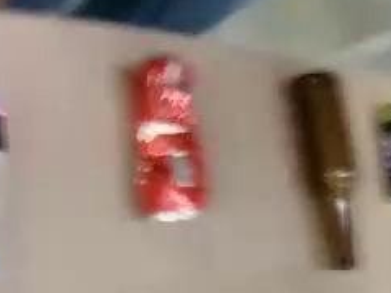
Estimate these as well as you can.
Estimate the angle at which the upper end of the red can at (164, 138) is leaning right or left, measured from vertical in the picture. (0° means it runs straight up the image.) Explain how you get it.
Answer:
Ends: upper (153, 56); lower (175, 220)
Result: left by 8 degrees
